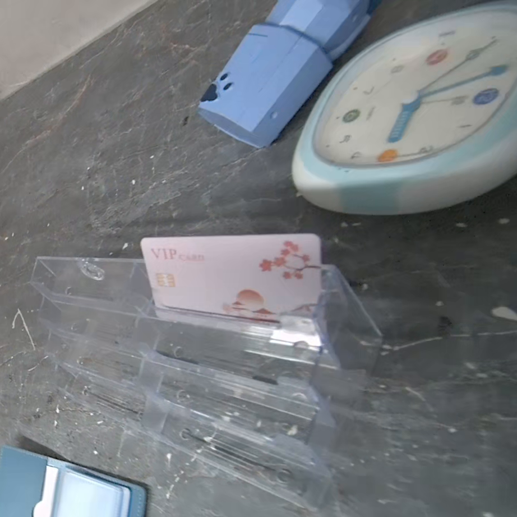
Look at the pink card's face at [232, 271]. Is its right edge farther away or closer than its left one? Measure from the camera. closer
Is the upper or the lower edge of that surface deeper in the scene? lower
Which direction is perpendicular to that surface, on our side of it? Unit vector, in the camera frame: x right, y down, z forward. (-0.40, 0.47, -0.79)
